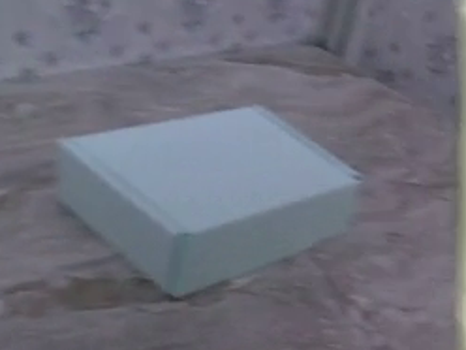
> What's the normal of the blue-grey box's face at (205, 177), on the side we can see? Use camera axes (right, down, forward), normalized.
(0.20, -0.85, -0.49)
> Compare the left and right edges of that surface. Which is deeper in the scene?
right
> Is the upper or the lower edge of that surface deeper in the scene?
upper
